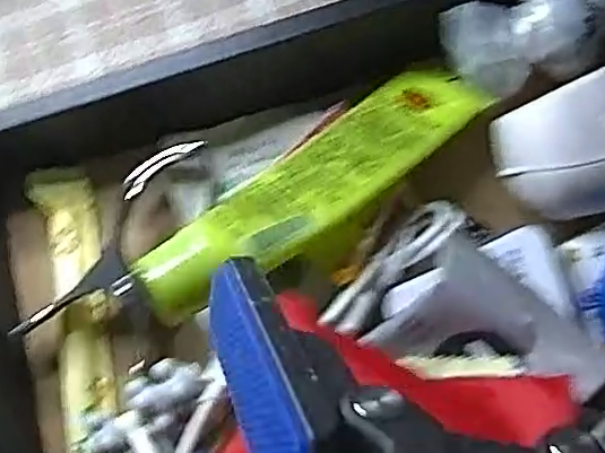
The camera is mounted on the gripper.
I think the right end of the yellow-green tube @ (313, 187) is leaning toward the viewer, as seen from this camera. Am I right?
Nope.
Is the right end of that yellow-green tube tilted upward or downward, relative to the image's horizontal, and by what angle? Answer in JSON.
{"direction": "up", "degrees": 33}
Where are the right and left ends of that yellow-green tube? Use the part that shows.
(475, 72) and (144, 291)
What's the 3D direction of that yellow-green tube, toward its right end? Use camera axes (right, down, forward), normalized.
[0.77, -0.50, 0.38]
